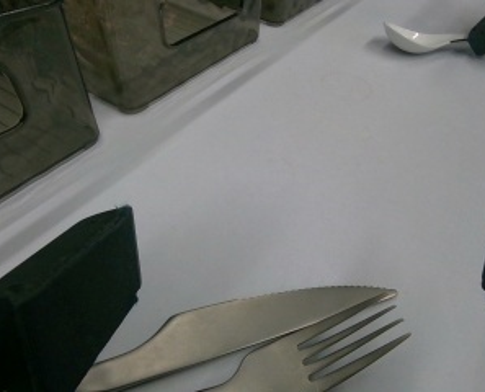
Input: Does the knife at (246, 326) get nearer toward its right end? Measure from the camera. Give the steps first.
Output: Ends: right (392, 281); left (76, 377)
Axis, left to right (right, down, forward): (0.96, -0.19, 0.19)
Result: no
